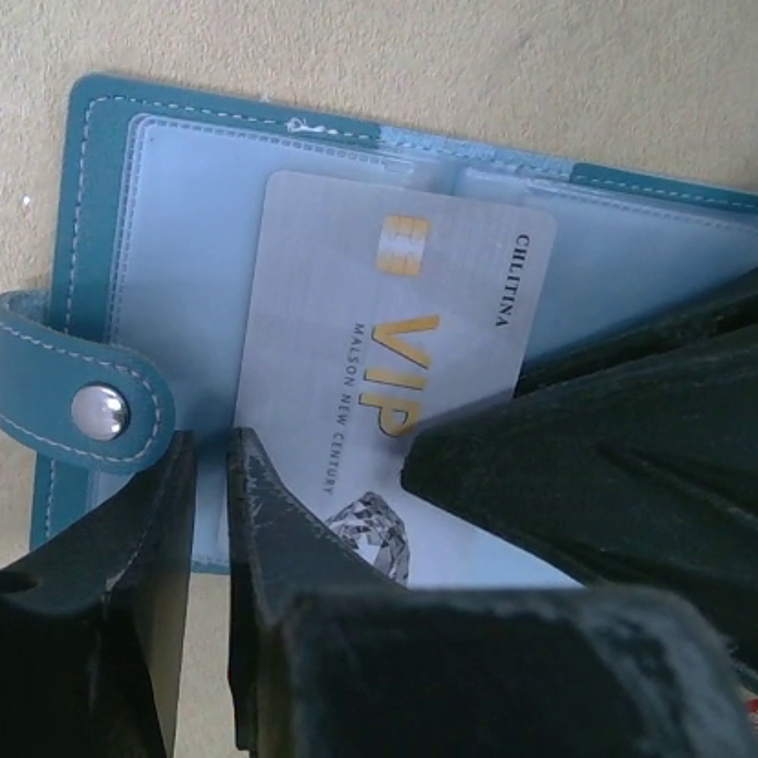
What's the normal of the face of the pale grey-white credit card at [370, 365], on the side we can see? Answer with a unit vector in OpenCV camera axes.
[0.19, 0.35, -0.92]
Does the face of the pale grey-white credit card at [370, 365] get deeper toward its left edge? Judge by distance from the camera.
nope
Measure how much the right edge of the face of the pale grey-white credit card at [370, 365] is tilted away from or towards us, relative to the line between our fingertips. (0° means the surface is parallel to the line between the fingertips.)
0 deg
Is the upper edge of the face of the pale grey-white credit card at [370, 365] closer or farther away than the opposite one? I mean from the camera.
closer
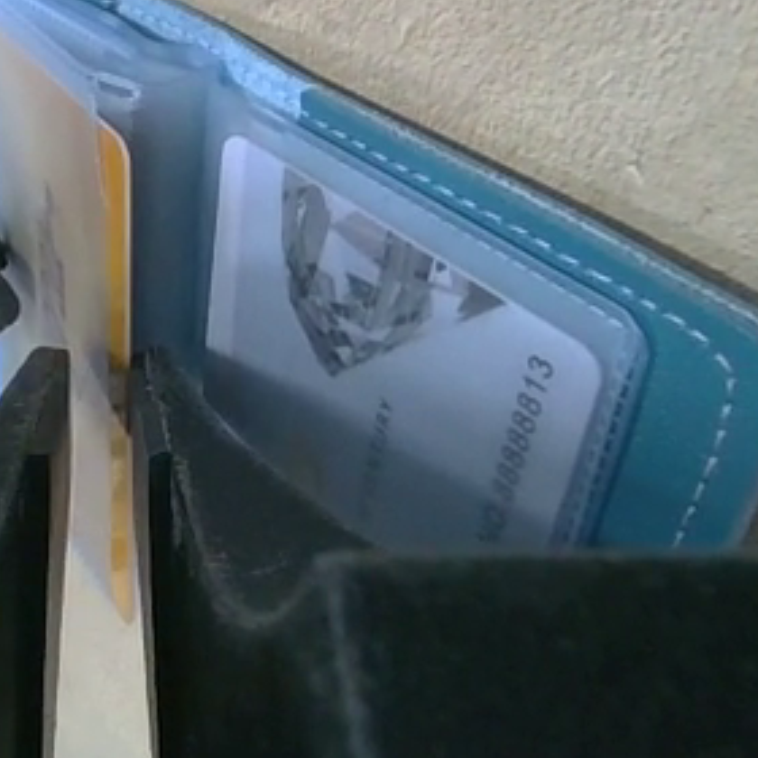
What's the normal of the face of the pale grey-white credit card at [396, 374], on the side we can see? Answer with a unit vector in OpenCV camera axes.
[-0.66, 0.34, -0.67]
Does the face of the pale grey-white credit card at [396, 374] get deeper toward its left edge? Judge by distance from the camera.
yep
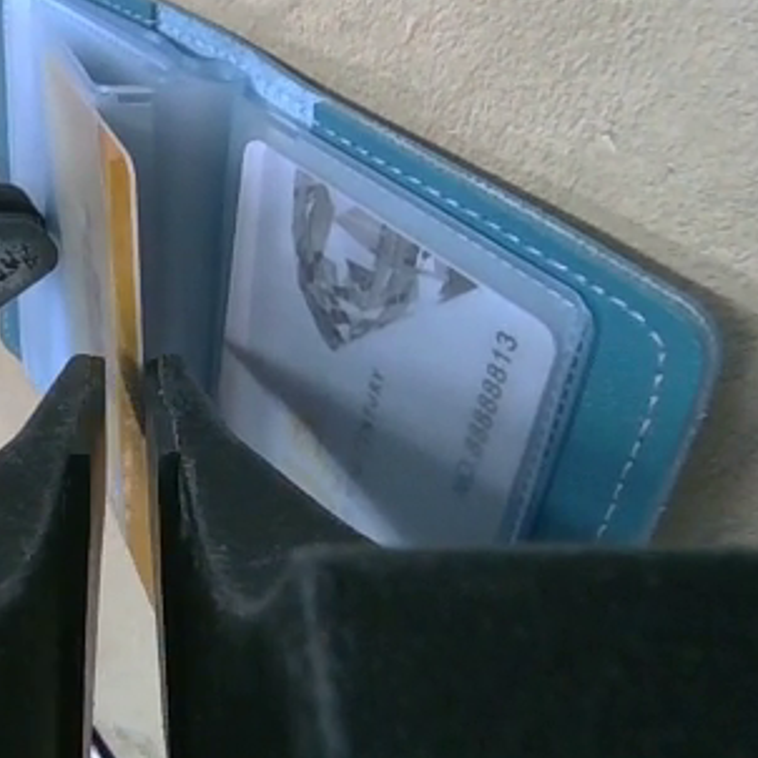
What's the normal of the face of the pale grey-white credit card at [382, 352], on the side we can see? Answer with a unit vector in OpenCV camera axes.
[-0.74, 0.28, -0.61]
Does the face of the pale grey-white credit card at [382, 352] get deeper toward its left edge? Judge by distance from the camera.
yep
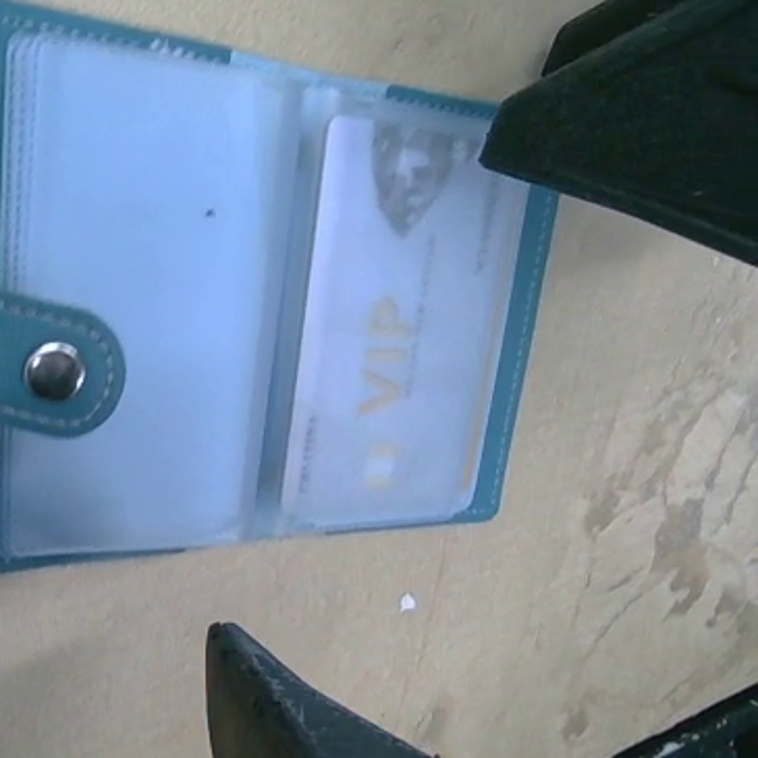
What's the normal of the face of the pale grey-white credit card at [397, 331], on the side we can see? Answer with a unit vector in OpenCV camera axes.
[0.66, 0.16, -0.73]
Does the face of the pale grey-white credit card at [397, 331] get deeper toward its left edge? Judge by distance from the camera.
nope
